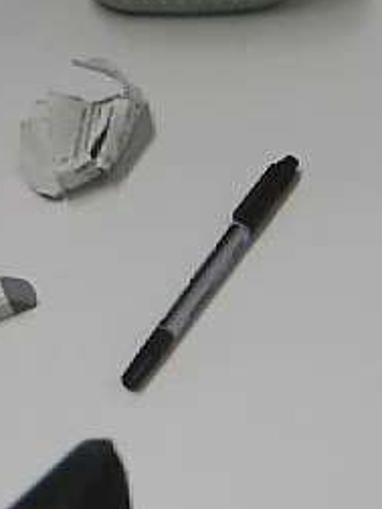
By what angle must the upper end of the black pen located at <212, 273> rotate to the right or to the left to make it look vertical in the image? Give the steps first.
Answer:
Ends: upper <293, 159>; lower <129, 389>
Result: Turn it 35 degrees left.
